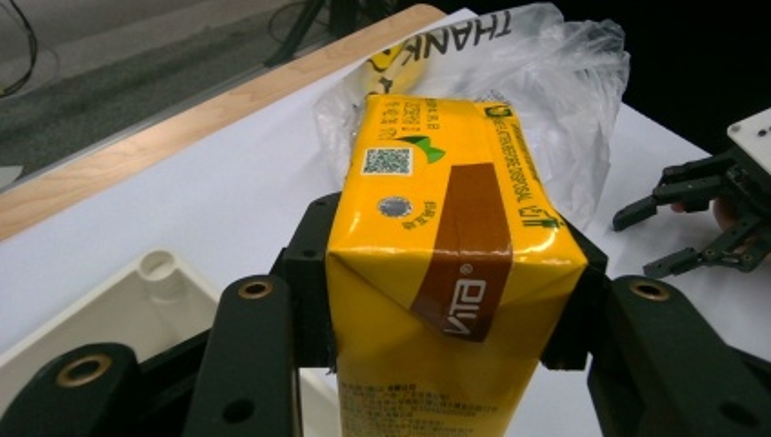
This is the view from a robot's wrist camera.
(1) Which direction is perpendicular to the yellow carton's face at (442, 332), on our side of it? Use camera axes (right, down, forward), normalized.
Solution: [-0.05, 0.55, -0.83]
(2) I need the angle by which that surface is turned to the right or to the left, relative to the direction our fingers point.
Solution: 3 degrees to the left
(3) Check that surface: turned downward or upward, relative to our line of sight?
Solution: Downward
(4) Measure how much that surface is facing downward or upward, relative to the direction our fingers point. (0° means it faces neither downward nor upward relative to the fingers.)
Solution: 16 degrees downward
